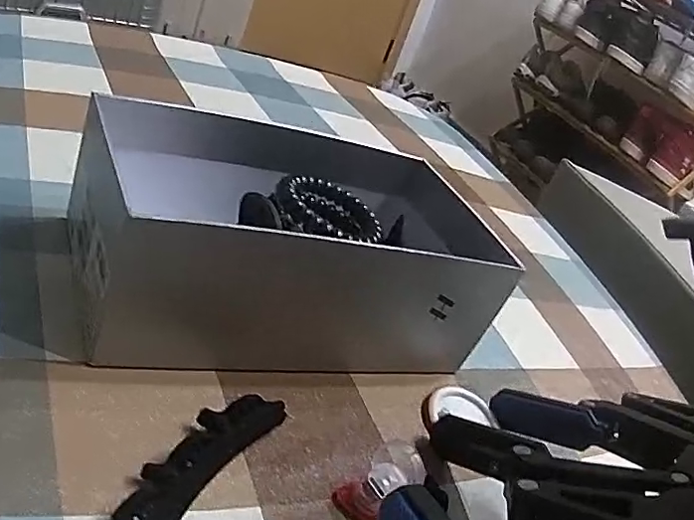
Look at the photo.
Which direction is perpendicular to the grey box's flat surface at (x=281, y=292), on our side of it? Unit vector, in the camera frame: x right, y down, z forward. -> (0.41, 0.61, -0.68)
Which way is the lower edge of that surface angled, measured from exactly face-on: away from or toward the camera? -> Away
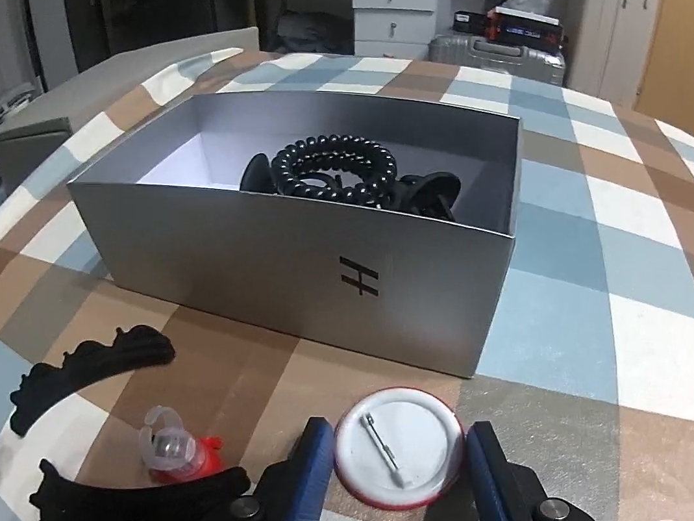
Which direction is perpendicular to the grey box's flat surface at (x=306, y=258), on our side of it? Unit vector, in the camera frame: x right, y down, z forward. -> (-0.35, 0.62, -0.70)
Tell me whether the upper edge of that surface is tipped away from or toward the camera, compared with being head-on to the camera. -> Toward
